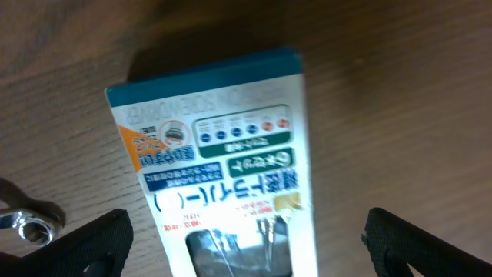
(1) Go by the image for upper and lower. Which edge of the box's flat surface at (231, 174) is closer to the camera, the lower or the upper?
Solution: The upper edge.
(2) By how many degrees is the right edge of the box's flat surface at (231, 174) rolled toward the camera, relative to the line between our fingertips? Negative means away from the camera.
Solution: -4
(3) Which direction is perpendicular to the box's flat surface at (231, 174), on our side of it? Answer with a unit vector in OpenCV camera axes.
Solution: x=0.06, y=0.35, z=-0.93
